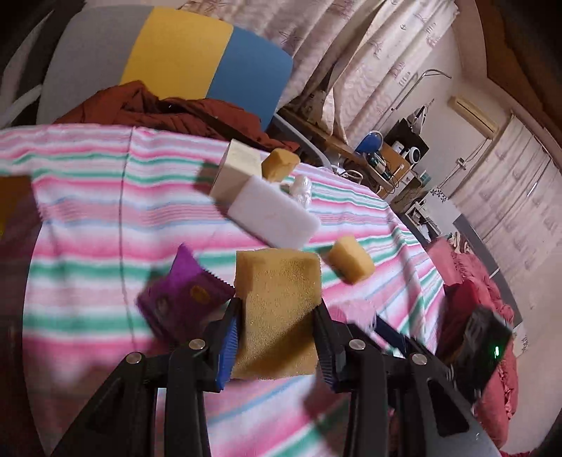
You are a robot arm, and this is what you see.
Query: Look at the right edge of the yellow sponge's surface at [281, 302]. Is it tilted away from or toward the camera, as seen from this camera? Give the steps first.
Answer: Normal (right, down, forward): (0.20, -0.32, -0.93)
Result: Away from the camera.
